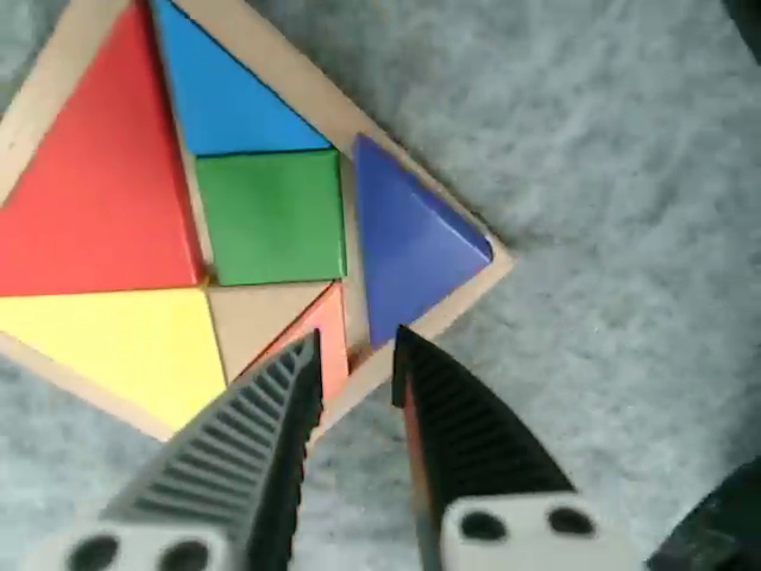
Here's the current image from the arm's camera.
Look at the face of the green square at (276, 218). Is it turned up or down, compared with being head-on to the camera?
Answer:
down
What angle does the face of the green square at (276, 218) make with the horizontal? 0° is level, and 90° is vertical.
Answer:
1°
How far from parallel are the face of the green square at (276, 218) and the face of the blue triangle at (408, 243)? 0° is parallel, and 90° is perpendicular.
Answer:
3°
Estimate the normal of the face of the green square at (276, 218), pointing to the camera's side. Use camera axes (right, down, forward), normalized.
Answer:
[0.02, 0.50, -0.87]
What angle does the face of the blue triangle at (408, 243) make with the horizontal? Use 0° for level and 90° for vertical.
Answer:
3°
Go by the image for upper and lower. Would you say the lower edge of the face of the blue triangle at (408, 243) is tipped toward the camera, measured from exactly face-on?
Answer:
no
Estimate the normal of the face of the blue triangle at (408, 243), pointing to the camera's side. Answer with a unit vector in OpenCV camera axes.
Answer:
[-0.02, 0.52, -0.85]
